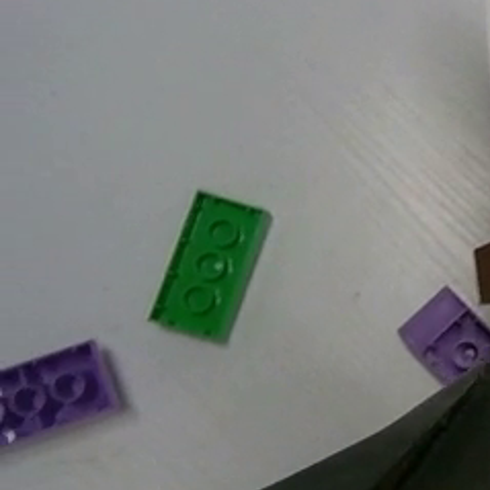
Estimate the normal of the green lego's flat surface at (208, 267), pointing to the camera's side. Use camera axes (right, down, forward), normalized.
(-0.32, -0.19, -0.93)
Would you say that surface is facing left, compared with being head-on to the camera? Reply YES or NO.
YES
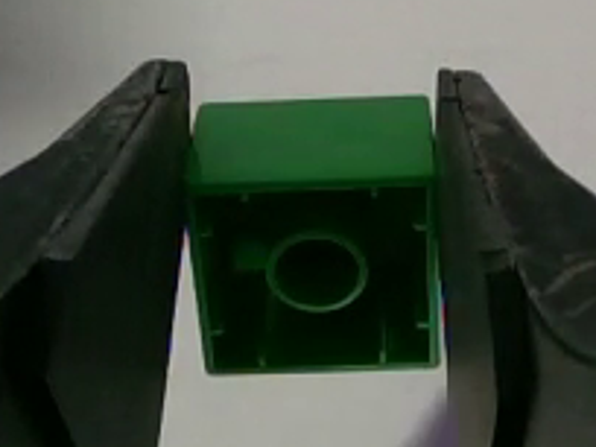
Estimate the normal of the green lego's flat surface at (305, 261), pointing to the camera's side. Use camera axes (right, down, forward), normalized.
(0.01, 0.55, -0.84)
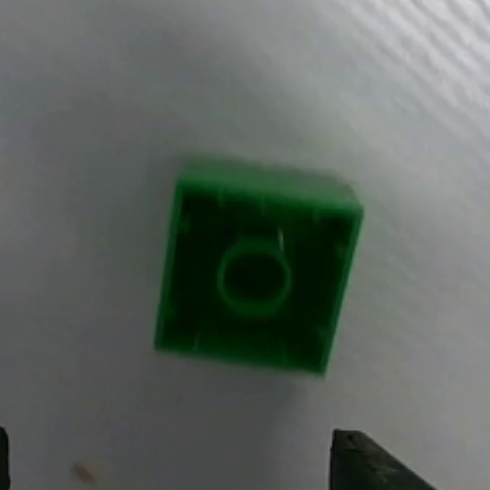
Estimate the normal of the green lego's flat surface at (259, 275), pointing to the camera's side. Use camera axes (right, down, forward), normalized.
(-0.02, 0.28, -0.96)
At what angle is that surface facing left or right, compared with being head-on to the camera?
0°
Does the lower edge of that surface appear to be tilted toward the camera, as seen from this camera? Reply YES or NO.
NO
